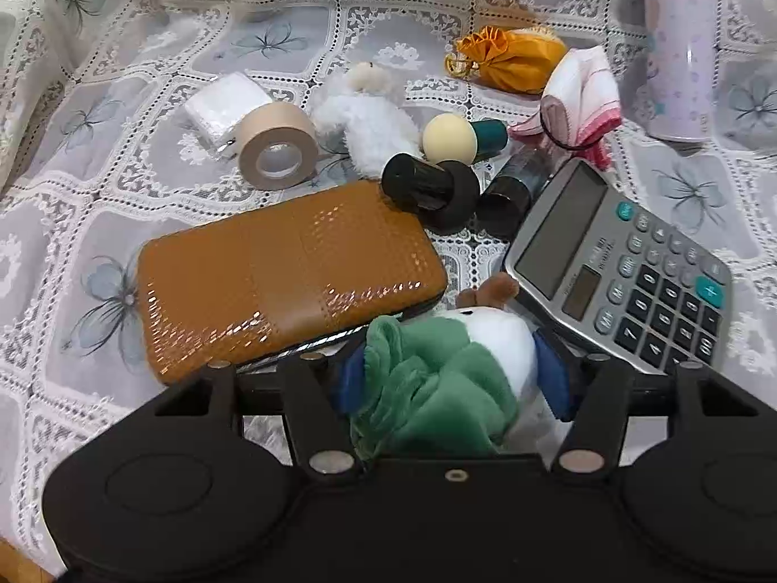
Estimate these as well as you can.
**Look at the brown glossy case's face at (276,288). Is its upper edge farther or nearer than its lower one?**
farther

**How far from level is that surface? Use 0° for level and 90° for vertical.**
1 degree

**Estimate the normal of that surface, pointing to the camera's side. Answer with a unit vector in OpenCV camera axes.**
[0.07, -0.42, -0.90]

